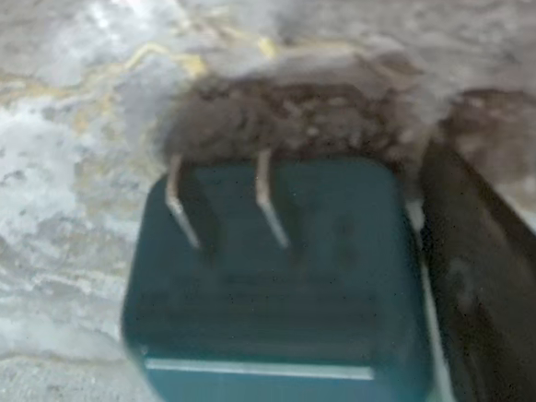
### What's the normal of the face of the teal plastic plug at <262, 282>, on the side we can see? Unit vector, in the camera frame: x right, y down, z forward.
x=-0.23, y=-0.28, z=-0.93

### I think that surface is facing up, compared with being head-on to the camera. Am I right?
yes

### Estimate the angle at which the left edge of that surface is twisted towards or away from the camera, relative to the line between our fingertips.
18 deg away

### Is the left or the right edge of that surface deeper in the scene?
left

